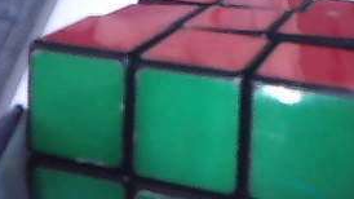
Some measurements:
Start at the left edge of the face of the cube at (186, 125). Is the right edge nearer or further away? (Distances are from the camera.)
nearer
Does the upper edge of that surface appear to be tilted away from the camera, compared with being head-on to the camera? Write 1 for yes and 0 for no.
0
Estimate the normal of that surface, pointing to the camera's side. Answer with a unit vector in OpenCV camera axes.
(-0.42, 0.32, -0.85)
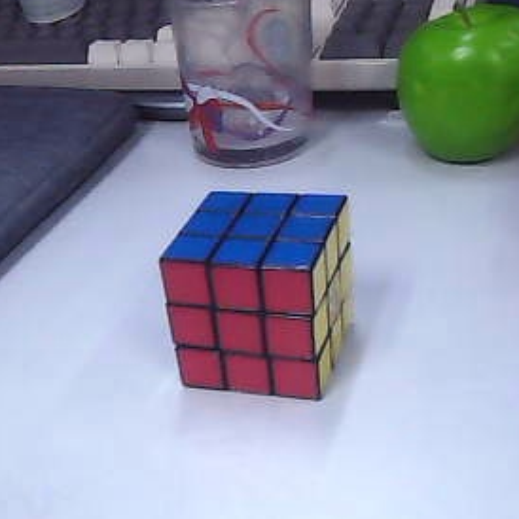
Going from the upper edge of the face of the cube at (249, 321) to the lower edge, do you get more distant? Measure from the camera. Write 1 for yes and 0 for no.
1
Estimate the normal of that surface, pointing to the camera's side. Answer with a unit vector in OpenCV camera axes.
(-0.30, 0.47, -0.83)
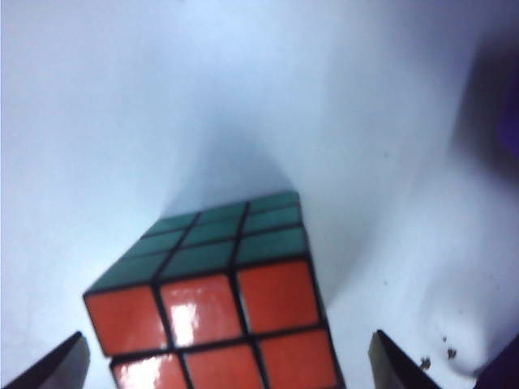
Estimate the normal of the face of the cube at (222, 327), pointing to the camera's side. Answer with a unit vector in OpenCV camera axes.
(-0.05, 0.26, -0.96)
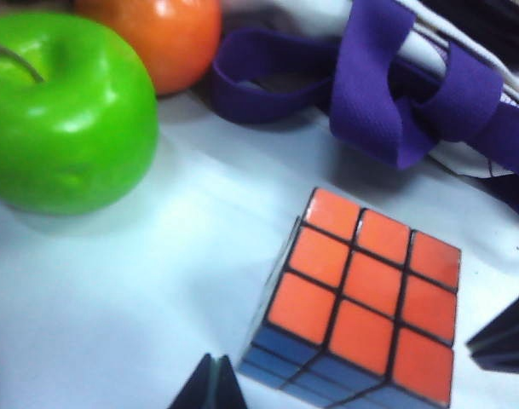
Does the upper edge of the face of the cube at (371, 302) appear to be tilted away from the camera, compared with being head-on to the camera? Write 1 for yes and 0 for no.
1
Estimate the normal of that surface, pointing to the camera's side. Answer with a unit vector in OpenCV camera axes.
(0.18, -0.54, -0.82)
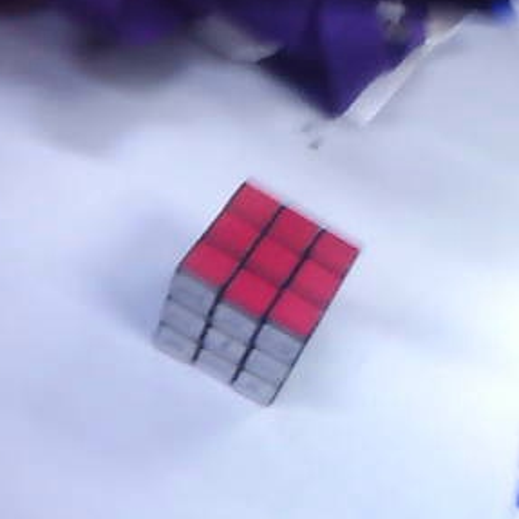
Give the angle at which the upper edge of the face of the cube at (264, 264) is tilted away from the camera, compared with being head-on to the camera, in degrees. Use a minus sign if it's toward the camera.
32
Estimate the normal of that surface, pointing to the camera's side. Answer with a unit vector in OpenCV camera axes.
(0.19, -0.52, -0.83)
